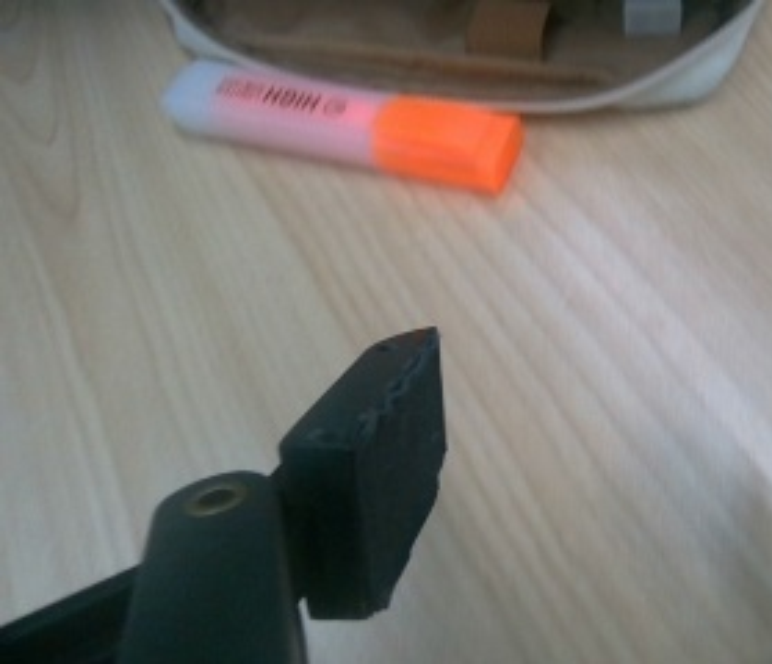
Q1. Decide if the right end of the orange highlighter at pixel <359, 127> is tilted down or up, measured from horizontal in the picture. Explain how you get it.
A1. Ends: right <519, 158>; left <164, 89>
Result: Down.

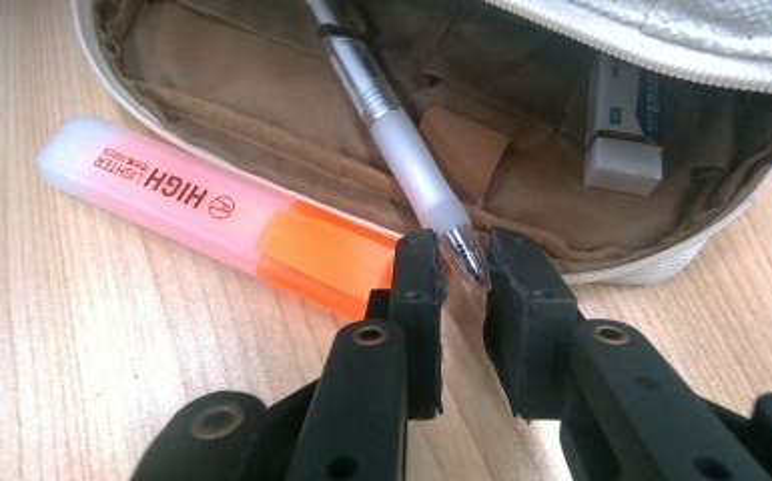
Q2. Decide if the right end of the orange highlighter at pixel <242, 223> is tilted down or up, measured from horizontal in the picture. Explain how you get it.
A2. Ends: right <389, 287>; left <47, 139>
Result: Down.

